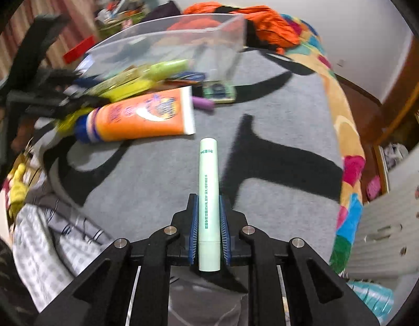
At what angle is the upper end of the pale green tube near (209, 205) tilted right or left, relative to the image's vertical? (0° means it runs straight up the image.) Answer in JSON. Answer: {"direction": "left", "degrees": 1}
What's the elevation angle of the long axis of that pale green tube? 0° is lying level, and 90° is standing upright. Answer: 3°.
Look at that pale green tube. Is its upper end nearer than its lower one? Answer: No.
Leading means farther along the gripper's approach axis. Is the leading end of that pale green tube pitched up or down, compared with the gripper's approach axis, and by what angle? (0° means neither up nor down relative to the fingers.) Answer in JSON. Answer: {"direction": "up", "degrees": 43}
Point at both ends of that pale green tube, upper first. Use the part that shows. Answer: (207, 137) and (210, 271)
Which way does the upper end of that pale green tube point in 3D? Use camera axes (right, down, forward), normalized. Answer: [-0.02, -0.86, 0.51]
